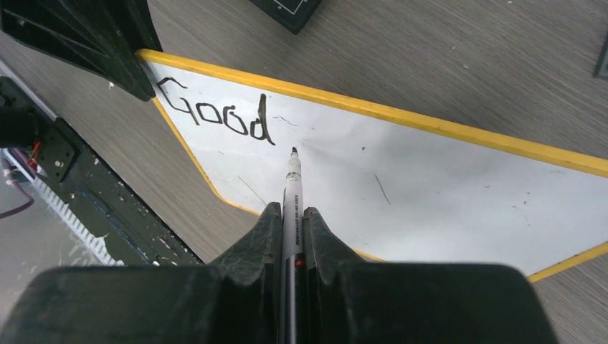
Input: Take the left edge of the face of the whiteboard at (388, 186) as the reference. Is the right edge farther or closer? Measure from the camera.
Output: closer
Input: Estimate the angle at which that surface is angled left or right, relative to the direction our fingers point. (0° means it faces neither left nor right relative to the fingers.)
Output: left by 23°
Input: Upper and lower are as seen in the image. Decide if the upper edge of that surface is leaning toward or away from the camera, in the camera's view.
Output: toward
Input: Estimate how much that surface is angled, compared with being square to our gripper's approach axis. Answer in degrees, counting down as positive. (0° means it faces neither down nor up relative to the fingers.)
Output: 10
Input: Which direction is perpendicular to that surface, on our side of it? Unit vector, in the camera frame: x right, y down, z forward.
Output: (-0.38, 0.79, -0.48)
